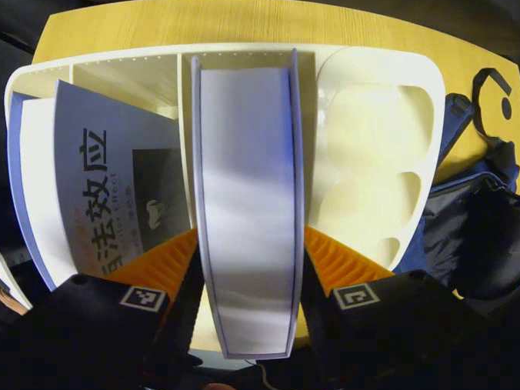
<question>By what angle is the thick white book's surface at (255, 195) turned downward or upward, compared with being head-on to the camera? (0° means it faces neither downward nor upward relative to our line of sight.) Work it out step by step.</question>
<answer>Normal (right, down, forward): x=0.03, y=0.22, z=-0.97
Result: 13° down</answer>
